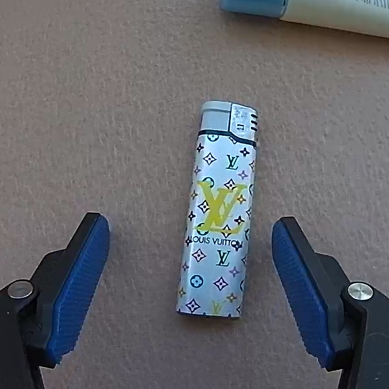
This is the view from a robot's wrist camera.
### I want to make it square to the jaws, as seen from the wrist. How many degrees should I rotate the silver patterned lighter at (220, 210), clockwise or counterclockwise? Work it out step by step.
Ends: upper (228, 103); lower (209, 317)
Axis, lower to upper (right, down, forward): (0.11, -0.97, 0.23)
Fingers: (-0.02, -0.44, 0.90)
Result: Turn it counterclockwise by 8 degrees.

